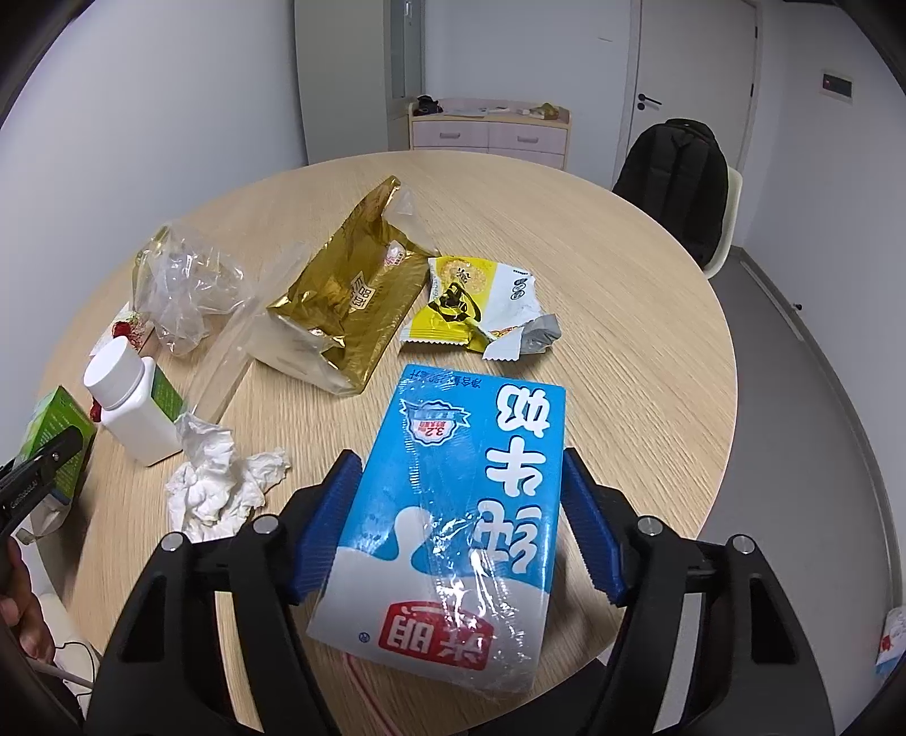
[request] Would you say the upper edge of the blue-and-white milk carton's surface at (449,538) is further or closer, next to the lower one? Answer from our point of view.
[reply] Further
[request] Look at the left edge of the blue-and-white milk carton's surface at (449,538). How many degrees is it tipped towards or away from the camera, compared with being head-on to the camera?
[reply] Away by 4 degrees
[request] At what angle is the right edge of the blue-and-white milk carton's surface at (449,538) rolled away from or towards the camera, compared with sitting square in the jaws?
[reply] Towards by 2 degrees
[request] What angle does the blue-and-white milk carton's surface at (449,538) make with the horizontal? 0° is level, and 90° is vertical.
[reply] 1 degree
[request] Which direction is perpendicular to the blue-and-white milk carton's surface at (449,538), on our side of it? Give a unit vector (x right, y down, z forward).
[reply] [-0.05, -0.68, -0.73]
